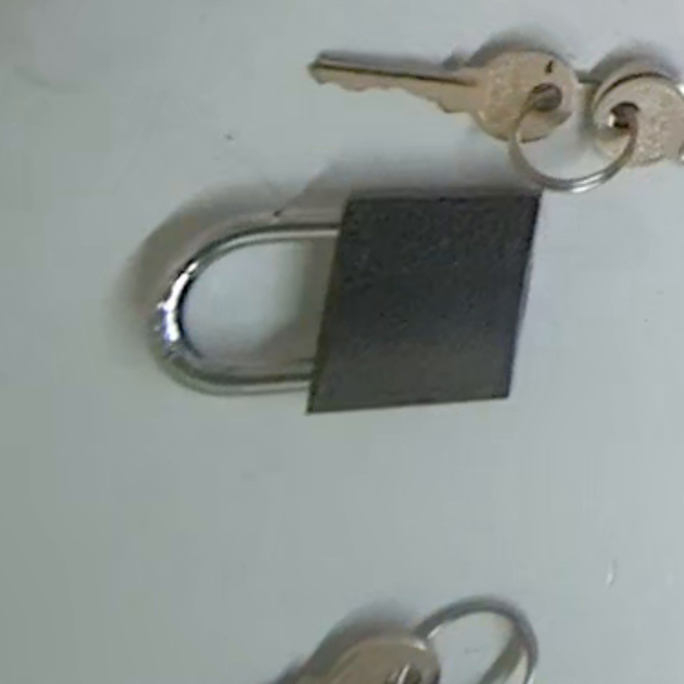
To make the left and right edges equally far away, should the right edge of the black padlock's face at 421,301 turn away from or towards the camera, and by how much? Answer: Turn it away from the camera by 5 degrees
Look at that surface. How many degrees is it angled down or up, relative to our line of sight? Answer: Down by 14 degrees
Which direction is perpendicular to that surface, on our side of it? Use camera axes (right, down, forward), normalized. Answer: (-0.12, 0.25, -0.96)
